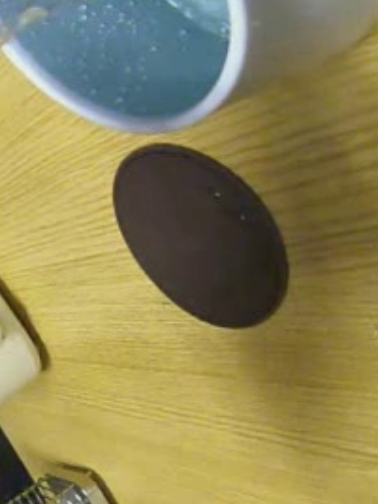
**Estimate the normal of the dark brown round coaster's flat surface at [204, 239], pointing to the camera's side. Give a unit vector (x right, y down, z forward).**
x=-0.60, y=0.46, z=-0.66

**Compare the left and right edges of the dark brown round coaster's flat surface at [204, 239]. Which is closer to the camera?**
Right.

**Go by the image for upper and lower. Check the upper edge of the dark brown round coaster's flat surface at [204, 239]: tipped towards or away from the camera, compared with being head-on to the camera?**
Towards.

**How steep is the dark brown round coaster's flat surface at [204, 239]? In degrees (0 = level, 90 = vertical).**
1 deg.

